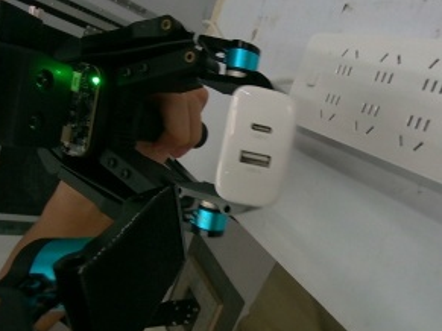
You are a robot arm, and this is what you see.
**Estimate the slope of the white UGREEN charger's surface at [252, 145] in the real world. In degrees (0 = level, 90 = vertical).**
54 deg

